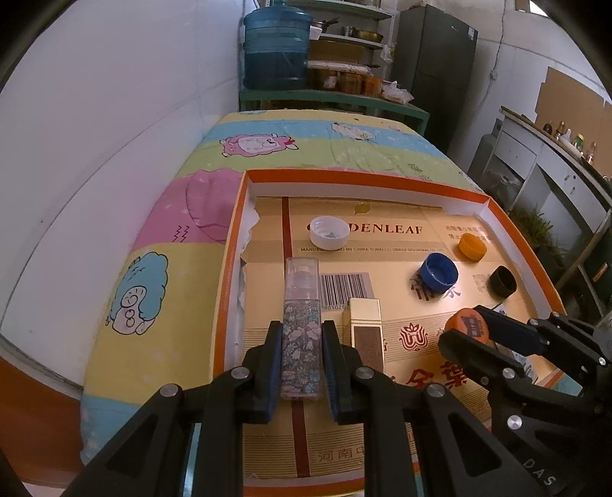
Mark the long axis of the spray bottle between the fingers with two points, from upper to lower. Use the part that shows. column 302, row 257 and column 302, row 399
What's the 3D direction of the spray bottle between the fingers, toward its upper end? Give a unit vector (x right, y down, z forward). (-0.01, -0.75, 0.66)
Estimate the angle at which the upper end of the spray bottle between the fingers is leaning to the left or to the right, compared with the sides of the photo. 0°
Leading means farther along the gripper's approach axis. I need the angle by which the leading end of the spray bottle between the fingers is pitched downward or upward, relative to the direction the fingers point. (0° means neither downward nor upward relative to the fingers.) 38° upward
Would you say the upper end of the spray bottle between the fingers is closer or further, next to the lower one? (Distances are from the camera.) further
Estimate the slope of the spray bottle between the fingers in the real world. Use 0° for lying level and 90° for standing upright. 3°
